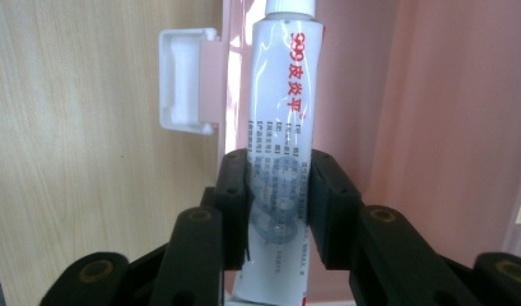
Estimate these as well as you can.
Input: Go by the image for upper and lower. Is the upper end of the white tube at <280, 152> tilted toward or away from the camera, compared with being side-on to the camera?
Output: Toward the camera
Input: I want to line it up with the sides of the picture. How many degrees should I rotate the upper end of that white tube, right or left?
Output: Turn it 1 degree left
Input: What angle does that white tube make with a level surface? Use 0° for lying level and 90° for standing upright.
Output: 1 degree
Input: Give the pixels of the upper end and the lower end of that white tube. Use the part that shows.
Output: <283, 0> and <277, 304>
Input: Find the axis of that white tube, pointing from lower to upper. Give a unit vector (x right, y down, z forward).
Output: x=0.00, y=-0.96, z=-0.28
